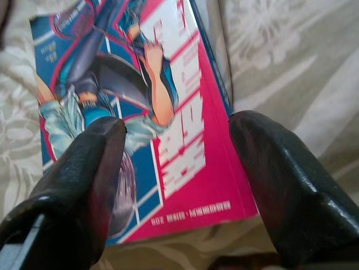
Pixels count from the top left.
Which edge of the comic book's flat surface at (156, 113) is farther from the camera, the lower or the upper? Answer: upper
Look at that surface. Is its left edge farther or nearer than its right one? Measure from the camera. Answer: farther
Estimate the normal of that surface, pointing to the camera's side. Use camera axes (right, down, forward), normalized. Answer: [-0.41, -0.20, -0.89]
